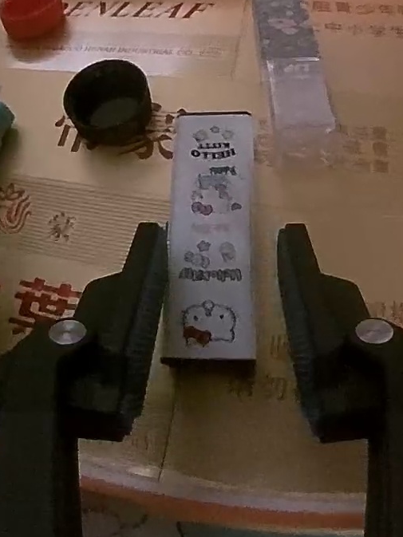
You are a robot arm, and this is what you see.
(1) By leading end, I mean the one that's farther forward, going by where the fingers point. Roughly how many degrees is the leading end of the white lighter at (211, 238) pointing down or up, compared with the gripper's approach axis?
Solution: 39° up
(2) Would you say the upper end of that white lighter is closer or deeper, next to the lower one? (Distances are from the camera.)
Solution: Deeper
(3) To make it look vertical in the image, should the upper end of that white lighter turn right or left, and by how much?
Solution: 0°
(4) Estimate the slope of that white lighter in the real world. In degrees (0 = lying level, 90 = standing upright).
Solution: 4°
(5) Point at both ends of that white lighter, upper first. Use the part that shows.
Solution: (210, 111) and (212, 364)
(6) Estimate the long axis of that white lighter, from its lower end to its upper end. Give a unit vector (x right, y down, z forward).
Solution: [0.00, -0.95, 0.30]
